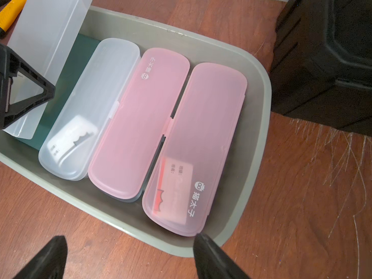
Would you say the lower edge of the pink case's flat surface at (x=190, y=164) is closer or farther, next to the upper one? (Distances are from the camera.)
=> closer
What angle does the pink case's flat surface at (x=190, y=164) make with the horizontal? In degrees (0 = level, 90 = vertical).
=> 8 degrees
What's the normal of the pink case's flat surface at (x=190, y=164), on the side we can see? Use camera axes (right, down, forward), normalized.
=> x=0.08, y=-0.39, z=-0.92
